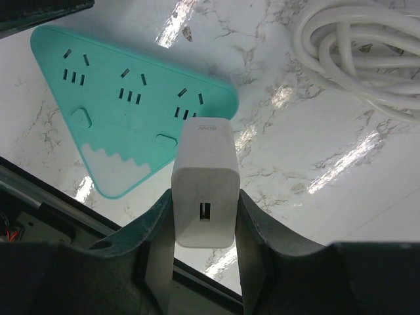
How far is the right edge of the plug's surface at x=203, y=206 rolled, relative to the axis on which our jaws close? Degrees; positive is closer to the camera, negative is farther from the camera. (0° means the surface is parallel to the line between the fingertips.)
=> 2
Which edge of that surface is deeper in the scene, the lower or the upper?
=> lower
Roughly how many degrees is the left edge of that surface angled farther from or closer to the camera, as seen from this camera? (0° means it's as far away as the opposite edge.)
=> 3 deg farther
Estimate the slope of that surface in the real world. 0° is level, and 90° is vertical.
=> 9 deg
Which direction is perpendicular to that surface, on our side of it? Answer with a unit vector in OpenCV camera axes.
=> (-0.02, 0.38, -0.92)
